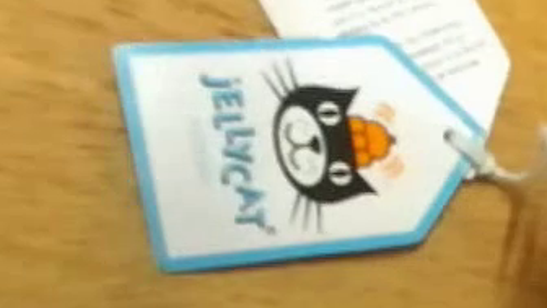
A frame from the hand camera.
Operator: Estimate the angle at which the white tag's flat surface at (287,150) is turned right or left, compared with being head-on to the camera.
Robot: 11 degrees right
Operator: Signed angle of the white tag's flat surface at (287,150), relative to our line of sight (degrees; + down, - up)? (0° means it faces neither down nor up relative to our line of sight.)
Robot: -18
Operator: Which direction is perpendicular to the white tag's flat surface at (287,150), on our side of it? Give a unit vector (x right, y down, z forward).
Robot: x=0.16, y=-0.30, z=-0.94
